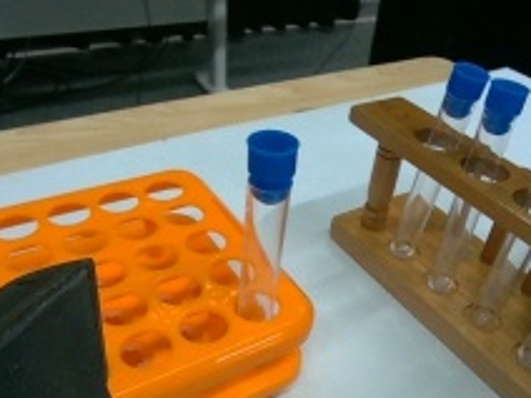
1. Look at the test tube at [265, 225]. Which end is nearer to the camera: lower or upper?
Upper.
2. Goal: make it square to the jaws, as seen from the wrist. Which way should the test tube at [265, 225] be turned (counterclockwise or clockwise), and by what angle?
Turn it 10° CCW.
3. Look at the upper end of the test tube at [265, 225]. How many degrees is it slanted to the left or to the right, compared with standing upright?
3° right.
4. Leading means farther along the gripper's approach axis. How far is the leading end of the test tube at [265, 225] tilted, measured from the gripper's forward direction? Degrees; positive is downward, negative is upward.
66
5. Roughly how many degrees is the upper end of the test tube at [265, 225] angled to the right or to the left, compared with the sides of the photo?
7° right.
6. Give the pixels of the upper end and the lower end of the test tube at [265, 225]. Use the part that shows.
[277, 130] and [253, 319]
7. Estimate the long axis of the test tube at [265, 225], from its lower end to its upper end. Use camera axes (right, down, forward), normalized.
(0.10, -0.81, -0.58)
